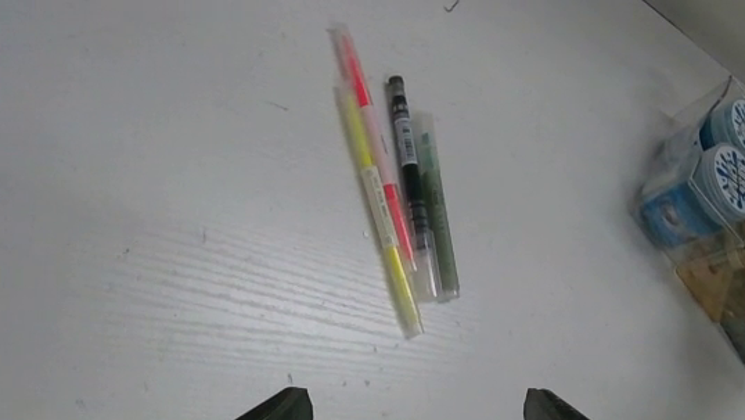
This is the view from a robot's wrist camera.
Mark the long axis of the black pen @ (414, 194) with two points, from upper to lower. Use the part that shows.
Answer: (394, 76) and (433, 300)
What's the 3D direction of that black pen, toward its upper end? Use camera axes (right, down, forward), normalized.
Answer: (-0.16, -0.95, 0.25)
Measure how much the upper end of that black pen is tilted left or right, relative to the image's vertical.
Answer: Left by 10°
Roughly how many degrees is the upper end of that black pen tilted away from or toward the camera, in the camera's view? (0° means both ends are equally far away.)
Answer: Away from the camera by 16°
